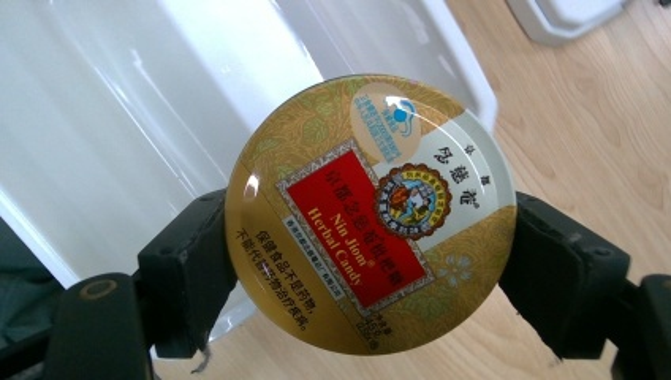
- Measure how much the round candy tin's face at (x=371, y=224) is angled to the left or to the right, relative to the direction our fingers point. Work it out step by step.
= Normal (right, down, forward): (0.00, 0.19, -0.98)
Fingers: (-0.01, -0.31, 0.95)
Result: 1 degree left.
